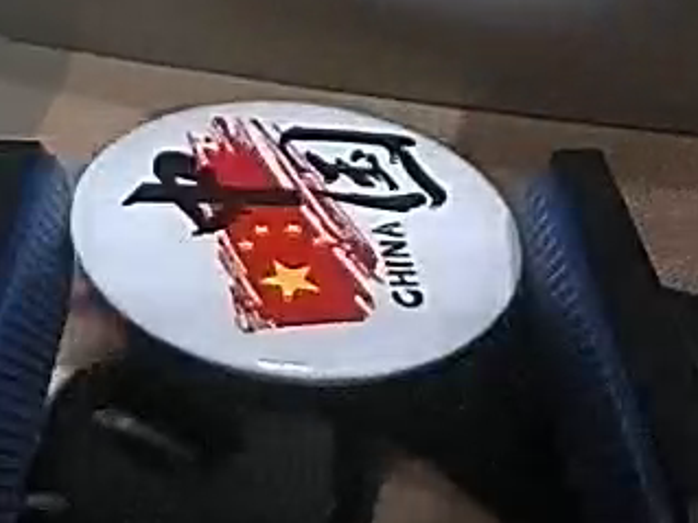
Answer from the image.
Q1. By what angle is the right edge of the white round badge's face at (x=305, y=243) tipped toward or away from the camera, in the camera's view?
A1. Away by 11°.

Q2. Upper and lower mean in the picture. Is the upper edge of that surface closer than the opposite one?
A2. No.

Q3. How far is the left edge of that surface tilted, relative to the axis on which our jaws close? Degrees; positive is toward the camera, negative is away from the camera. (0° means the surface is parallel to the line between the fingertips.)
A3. 8

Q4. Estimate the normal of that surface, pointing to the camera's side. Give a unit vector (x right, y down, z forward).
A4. x=0.16, y=-0.70, z=-0.70

